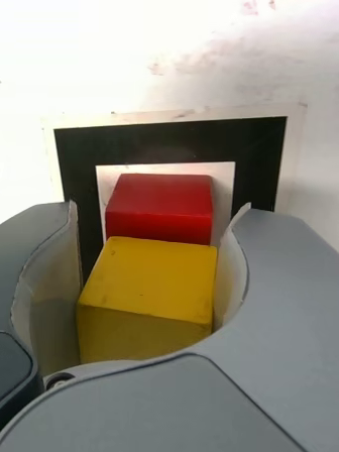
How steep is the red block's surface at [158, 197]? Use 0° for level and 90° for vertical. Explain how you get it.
Normal (right, down, forward): (0.03, -0.87, -0.49)
Up: (-0.06, 0.48, -0.88)
Result: 90°.
